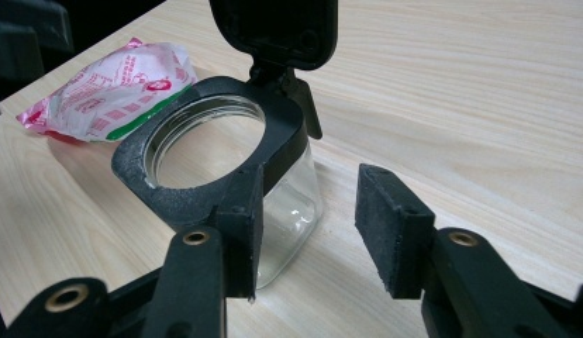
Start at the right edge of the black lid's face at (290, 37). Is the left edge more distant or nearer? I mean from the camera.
more distant

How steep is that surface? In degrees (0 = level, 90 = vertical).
77°

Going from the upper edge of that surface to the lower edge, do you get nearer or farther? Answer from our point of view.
farther

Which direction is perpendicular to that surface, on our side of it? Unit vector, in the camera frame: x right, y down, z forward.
(-0.66, 0.52, -0.55)

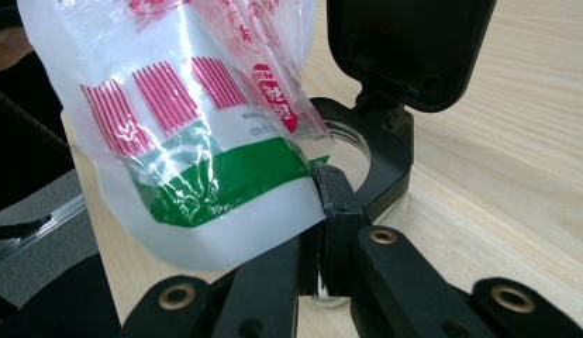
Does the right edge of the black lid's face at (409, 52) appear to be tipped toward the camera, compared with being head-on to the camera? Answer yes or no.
yes

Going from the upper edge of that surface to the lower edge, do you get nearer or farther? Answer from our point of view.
farther

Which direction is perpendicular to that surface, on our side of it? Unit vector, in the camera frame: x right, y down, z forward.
(-0.82, 0.45, -0.36)

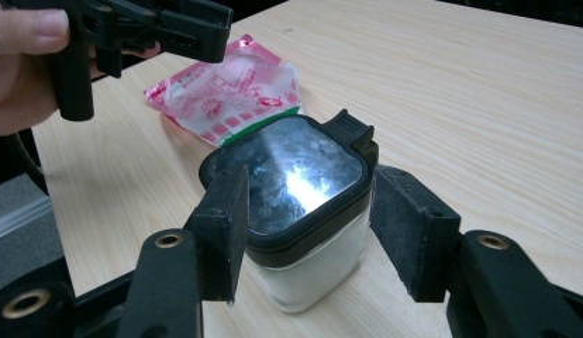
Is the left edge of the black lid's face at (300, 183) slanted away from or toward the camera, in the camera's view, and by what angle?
away by 7°

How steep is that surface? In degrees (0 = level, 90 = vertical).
2°

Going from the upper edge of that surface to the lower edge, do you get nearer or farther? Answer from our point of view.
nearer

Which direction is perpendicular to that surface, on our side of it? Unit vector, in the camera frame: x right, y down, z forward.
(-0.12, -0.66, -0.75)

